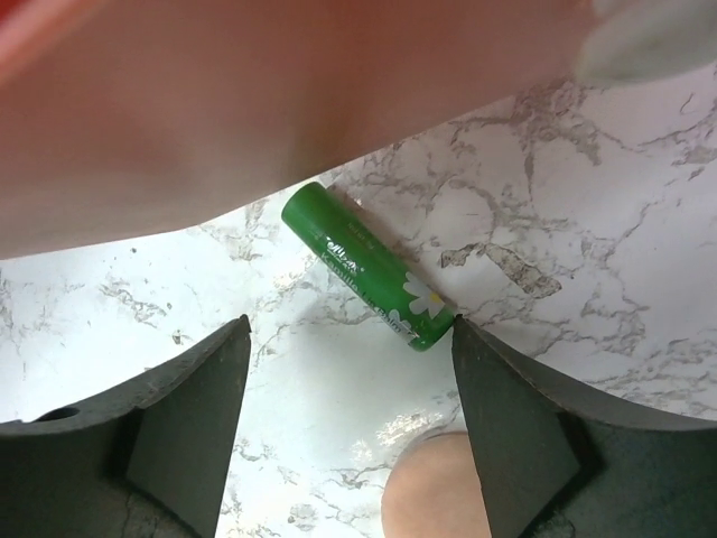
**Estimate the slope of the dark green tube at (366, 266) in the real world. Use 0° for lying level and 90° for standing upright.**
2 degrees

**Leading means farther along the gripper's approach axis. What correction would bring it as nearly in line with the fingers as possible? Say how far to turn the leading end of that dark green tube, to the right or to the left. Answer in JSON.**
{"turn": "right", "degrees": 46}

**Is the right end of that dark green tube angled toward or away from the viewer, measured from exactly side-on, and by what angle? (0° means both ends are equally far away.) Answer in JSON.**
{"direction": "toward", "degrees": 13}

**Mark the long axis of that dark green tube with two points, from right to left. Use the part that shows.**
(439, 338) and (294, 195)

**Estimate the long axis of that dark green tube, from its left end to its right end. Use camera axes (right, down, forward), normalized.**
x=0.69, y=0.69, z=-0.21

